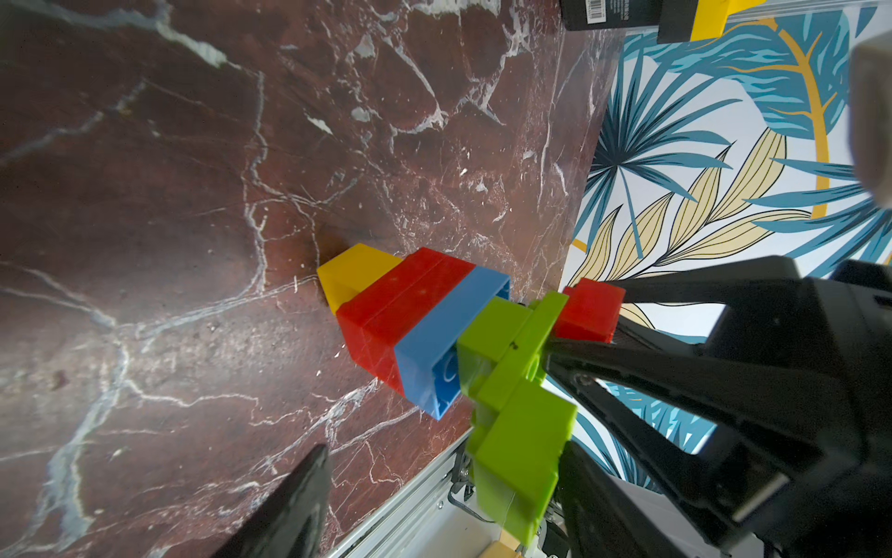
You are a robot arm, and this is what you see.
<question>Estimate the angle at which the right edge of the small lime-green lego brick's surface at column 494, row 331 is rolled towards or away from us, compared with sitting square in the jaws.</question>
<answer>towards by 3 deg</answer>
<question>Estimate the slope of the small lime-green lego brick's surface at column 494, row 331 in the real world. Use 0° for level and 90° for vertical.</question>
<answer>87 deg</answer>
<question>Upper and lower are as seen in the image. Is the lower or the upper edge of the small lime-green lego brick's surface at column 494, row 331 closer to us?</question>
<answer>lower</answer>
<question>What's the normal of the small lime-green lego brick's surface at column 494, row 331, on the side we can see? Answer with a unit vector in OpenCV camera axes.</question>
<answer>(-0.06, -0.80, -0.60)</answer>
